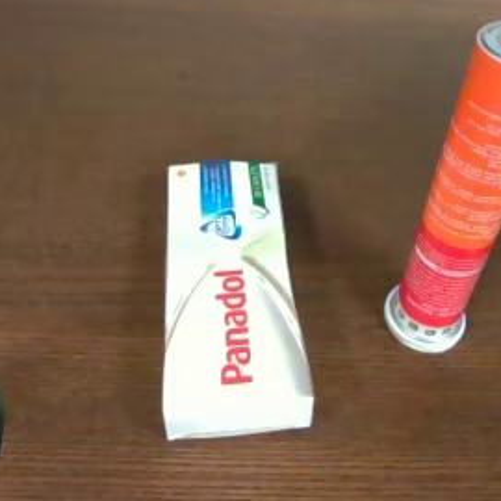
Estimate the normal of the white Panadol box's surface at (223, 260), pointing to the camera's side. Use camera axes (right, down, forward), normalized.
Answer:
(-0.02, -0.65, -0.76)
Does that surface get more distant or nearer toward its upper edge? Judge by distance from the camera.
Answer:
More distant
